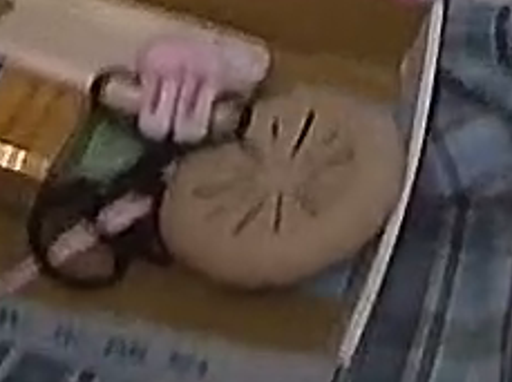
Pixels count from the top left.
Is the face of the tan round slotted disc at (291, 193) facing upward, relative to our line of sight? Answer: Yes
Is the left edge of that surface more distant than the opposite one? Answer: Yes
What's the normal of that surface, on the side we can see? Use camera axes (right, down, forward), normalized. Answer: (-0.26, -0.59, -0.77)
